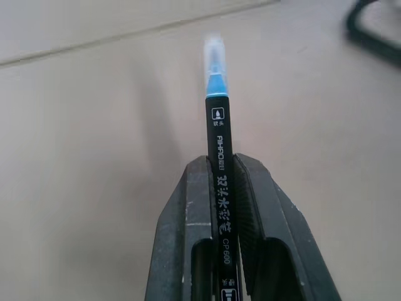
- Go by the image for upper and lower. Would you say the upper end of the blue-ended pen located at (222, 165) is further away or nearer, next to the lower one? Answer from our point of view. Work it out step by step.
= Ends: upper (212, 37); lower (232, 300)
Axis, lower to upper (right, down, forward): (-0.05, -0.95, 0.30)
Result: Further away
